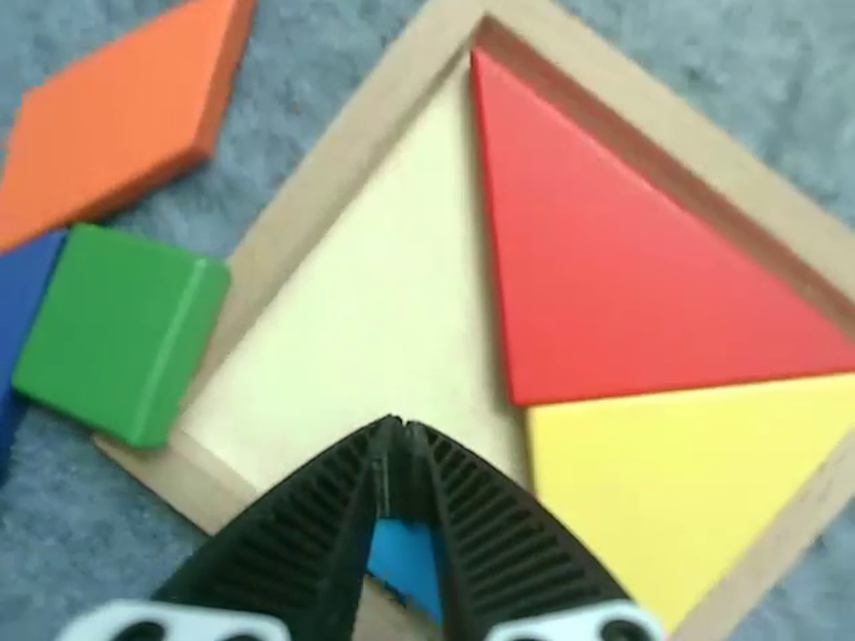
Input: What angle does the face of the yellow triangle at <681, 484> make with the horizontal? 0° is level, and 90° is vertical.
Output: 0°
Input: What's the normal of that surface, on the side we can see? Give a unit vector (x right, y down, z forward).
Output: x=-0.05, y=0.04, z=-1.00
